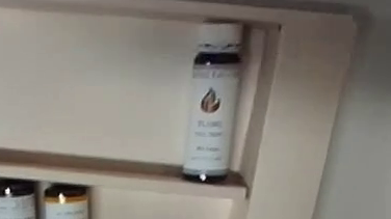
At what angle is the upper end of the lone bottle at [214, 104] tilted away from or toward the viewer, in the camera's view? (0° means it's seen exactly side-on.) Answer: 1 deg away
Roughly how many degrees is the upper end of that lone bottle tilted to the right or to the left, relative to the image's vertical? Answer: 6 deg right
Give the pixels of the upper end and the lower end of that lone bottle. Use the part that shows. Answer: [223, 22] and [206, 181]
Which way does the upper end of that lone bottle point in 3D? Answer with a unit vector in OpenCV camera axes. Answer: [0.06, -1.00, 0.02]
